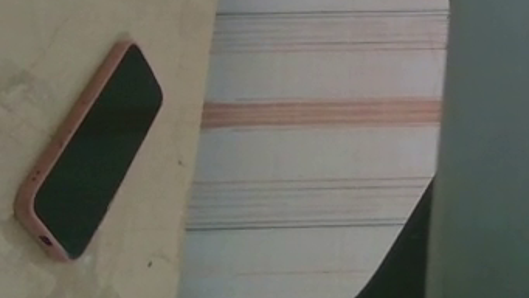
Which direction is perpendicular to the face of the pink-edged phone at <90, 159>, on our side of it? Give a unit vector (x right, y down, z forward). (0.94, 0.01, -0.35)
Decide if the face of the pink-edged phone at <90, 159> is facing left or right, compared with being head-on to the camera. Right
